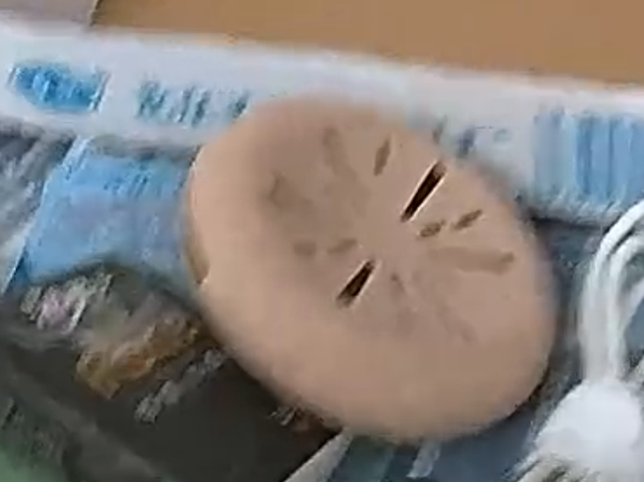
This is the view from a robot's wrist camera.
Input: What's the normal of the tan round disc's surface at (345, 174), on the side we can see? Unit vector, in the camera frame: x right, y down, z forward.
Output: [0.38, -0.63, -0.68]
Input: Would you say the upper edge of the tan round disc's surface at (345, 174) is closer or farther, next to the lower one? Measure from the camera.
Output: farther
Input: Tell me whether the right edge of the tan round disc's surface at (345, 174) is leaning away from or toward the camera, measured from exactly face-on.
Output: away
